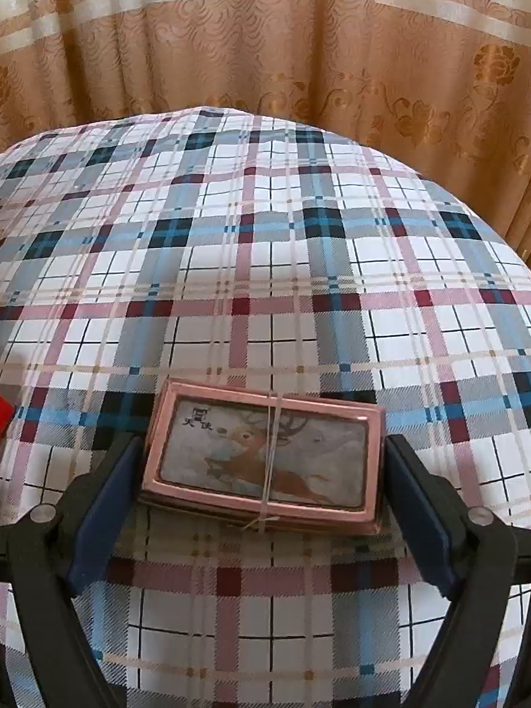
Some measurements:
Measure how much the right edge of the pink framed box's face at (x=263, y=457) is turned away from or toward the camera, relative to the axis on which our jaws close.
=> 2° toward the camera
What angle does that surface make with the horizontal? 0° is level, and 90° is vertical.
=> 1°
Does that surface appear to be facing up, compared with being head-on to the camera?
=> yes
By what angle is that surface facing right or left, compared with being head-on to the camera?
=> 1° left
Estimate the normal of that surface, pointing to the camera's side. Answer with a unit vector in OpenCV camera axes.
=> x=-0.02, y=-0.53, z=-0.85
